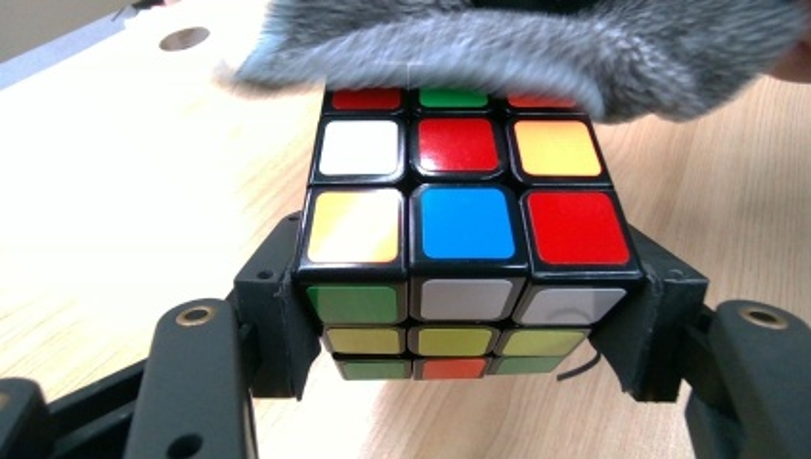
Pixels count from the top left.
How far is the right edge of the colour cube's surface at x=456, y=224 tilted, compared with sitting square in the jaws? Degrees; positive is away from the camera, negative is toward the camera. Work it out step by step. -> Normal (right, down, forward): [0.01, -0.51, -0.86]
Line between the fingertips: [1.00, 0.00, 0.00]
Result: 1
